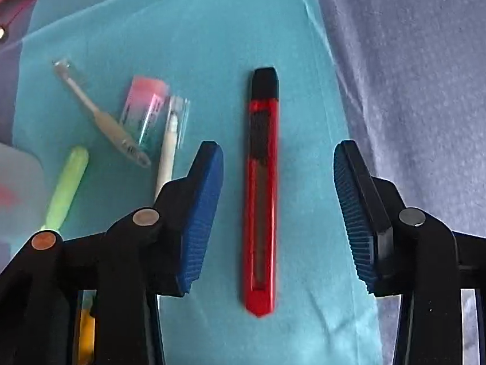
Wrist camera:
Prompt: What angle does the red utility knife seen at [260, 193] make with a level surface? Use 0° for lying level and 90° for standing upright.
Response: 3°.

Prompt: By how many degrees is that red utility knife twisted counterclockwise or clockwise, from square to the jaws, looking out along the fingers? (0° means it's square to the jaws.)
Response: Clockwise by 1°.

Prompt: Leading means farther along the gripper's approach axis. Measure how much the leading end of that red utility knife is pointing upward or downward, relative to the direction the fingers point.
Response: Upward by 54°.

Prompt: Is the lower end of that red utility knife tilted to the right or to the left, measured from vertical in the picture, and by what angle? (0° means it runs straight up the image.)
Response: To the left by 1°.

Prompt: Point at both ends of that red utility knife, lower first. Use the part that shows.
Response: [258, 317] and [264, 67]

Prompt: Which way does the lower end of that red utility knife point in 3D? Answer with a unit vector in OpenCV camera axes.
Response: (-0.04, 1.00, -0.01)

